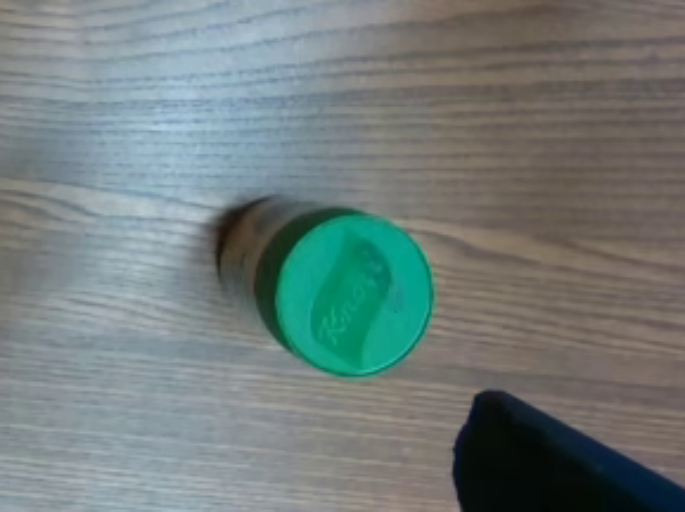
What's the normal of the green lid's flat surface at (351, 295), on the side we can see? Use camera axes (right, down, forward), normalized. [0.40, 0.14, -0.91]
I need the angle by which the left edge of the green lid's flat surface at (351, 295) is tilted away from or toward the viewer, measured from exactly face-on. 24° toward
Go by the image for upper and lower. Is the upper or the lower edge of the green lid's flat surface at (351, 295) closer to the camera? upper
